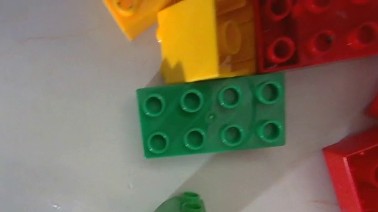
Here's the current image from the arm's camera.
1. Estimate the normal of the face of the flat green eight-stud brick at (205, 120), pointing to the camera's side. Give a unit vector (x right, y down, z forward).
[0.03, 0.02, -1.00]
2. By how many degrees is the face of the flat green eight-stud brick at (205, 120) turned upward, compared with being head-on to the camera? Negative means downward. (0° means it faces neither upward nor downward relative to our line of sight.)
-4
